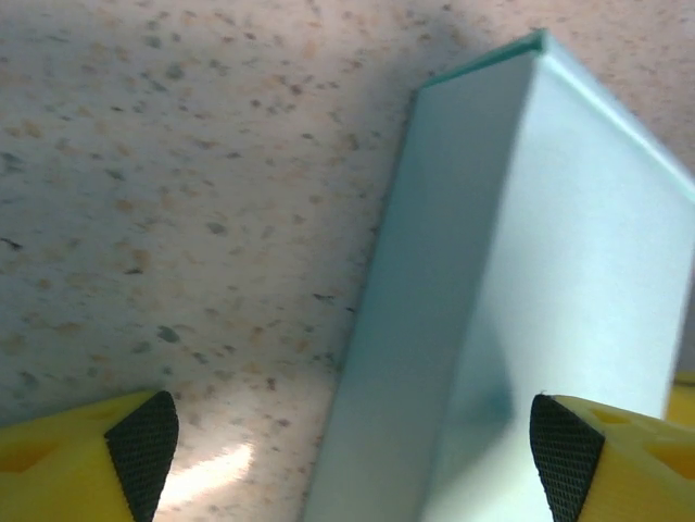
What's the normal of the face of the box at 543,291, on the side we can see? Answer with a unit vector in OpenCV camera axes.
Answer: [0.51, 0.08, -0.85]
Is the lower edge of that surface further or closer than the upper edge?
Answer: further
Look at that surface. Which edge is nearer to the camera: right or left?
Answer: left
